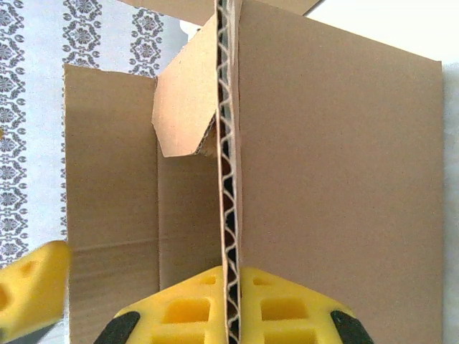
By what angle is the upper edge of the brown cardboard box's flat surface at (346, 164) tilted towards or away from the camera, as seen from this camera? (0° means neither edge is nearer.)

2° away

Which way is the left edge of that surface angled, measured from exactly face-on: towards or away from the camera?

Towards

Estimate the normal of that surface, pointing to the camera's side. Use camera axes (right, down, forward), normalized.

(0.48, -0.01, -0.88)

